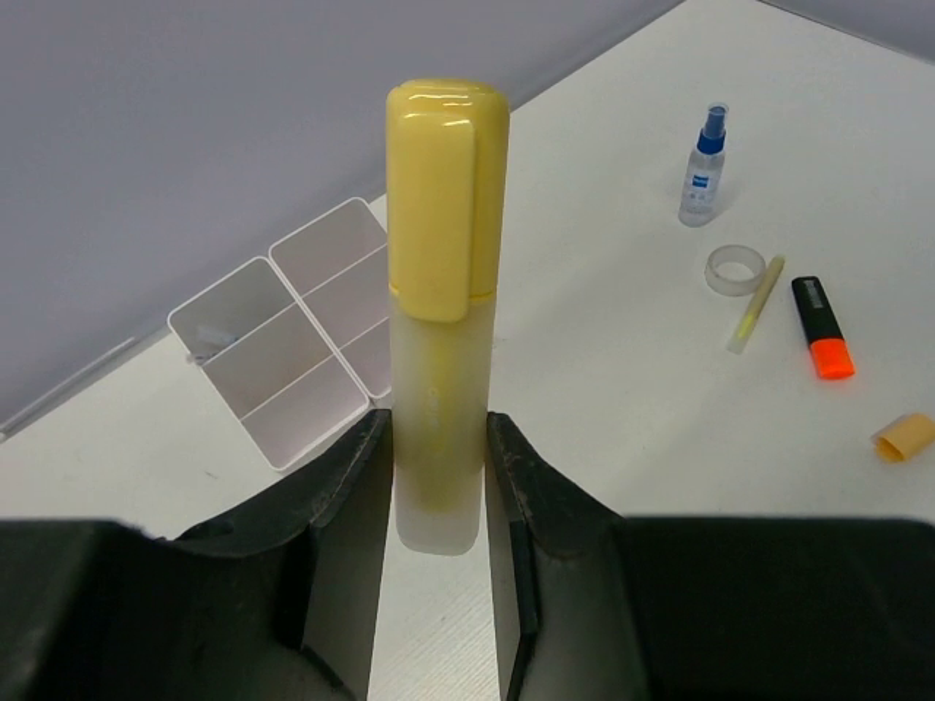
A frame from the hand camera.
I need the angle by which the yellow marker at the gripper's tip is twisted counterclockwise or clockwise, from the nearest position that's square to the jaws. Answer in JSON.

{"direction": "CW", "degrees": 2}

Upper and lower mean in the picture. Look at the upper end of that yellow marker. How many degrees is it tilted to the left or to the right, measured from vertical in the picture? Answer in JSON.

{"direction": "right", "degrees": 1}

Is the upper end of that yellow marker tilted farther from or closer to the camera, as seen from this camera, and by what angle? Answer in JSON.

{"direction": "closer", "degrees": 35}

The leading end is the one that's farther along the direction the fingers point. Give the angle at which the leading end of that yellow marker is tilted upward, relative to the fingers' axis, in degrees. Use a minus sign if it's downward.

72

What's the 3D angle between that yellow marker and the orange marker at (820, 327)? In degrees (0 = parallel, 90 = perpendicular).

64 deg

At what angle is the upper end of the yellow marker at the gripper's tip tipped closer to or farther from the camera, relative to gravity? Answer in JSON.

{"direction": "farther", "degrees": 21}

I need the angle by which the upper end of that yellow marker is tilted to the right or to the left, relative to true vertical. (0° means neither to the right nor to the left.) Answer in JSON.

{"direction": "right", "degrees": 20}

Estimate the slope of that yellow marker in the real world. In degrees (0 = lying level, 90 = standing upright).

62 deg

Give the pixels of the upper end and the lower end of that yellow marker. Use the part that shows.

(446, 80) and (437, 554)

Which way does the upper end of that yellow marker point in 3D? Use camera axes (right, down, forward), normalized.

[0.04, -0.85, -0.53]

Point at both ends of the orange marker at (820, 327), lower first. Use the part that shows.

(838, 379) and (803, 276)

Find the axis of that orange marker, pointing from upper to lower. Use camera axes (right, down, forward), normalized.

[-0.04, 0.84, -0.53]

